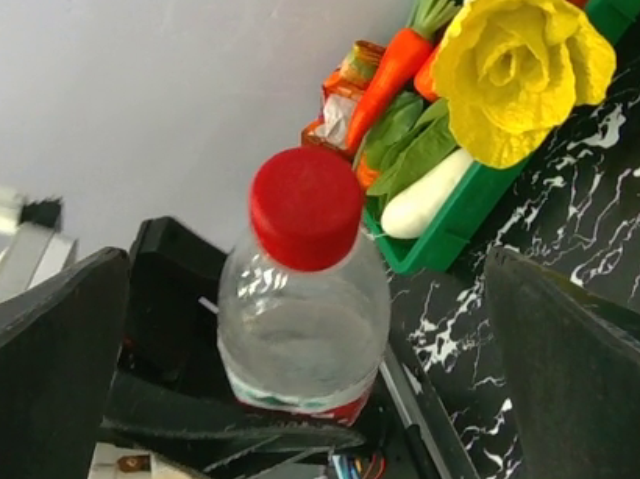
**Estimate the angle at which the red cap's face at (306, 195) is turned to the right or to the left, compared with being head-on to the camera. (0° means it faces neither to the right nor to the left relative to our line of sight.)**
to the right by 1 degree

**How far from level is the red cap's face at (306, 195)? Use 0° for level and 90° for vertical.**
57 degrees

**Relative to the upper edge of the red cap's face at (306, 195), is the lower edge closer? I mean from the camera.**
yes

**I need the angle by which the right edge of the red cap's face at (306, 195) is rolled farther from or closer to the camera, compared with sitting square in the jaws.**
farther from the camera by 2 degrees

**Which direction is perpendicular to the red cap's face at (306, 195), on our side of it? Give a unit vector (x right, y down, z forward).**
x=0.03, y=-0.41, z=-0.91

